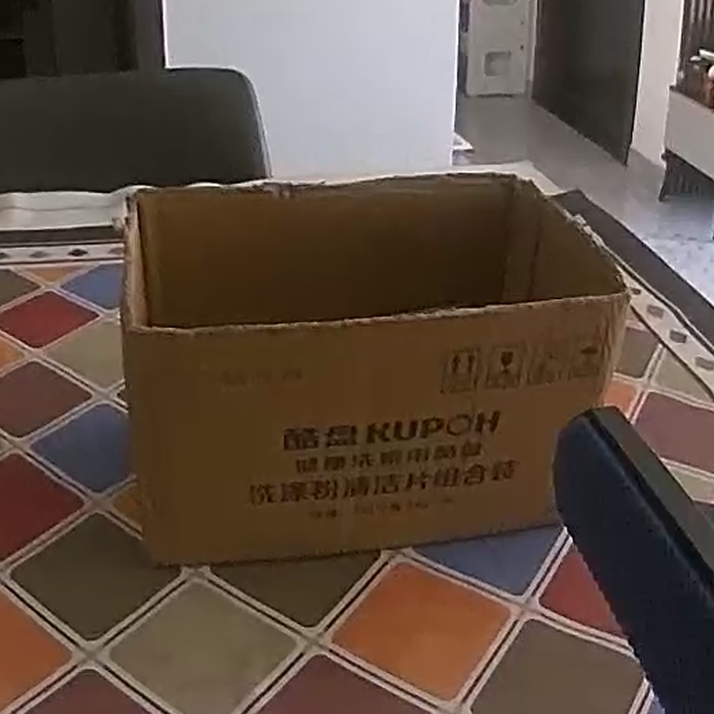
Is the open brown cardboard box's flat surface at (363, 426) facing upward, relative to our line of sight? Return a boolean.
False
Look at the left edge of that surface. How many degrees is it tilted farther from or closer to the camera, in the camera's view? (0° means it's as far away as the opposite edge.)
14° closer
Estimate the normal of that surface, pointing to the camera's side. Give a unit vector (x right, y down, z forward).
[0.19, 0.58, -0.79]
